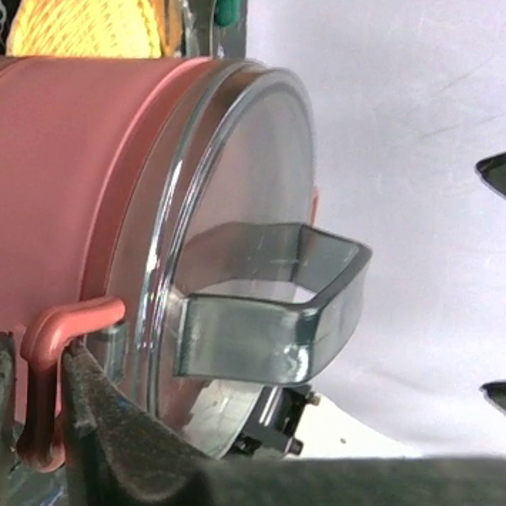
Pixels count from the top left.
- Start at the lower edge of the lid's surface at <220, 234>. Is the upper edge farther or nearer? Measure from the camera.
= nearer
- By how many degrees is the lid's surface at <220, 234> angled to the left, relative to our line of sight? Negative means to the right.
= -67
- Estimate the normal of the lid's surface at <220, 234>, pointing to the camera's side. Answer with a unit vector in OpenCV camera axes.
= [0.92, 0.23, -0.32]
